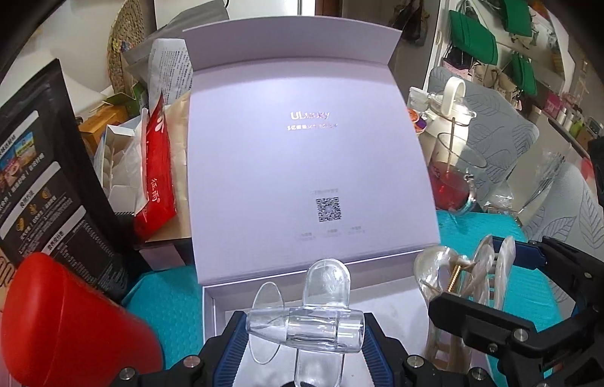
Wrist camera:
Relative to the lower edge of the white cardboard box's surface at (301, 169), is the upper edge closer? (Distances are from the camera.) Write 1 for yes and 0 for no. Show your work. Normal (right, down, forward): (0.13, -0.26, -0.96)
Result: 0
